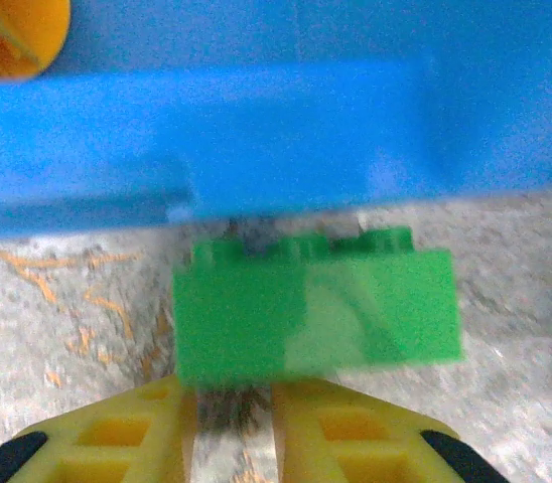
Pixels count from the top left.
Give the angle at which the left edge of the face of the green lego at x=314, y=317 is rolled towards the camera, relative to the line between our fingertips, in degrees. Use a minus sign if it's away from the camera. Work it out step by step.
Normal (right, down, forward): x=0.17, y=-0.02, z=-0.99
Line between the fingertips: x=0.99, y=-0.02, z=0.11
Result: 3
